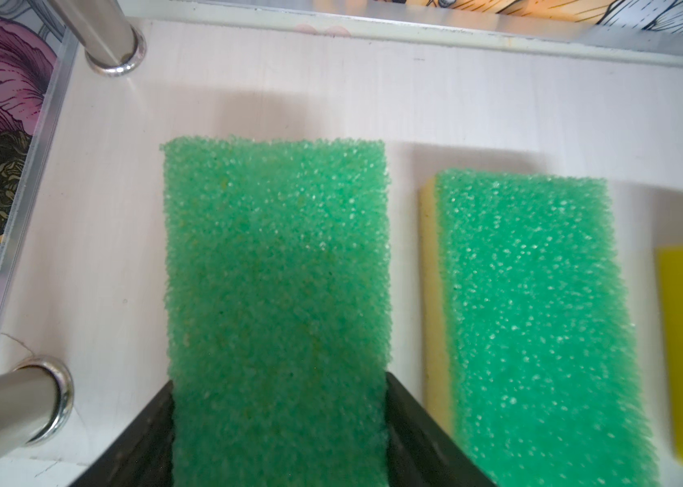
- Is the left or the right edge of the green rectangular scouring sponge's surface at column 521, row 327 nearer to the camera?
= left
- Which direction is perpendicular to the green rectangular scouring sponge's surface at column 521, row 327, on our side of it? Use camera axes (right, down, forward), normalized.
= [0.20, -0.19, -0.96]
